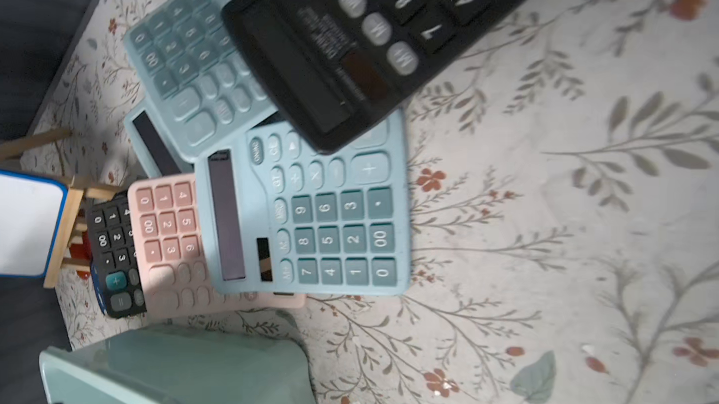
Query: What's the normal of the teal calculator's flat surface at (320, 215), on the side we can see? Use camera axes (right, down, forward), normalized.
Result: x=-0.10, y=0.12, z=-0.99
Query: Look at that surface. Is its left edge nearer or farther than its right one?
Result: farther
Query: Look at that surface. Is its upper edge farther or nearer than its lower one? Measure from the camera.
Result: nearer
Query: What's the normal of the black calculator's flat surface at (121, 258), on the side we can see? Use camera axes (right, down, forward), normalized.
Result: x=0.27, y=-0.04, z=-0.96
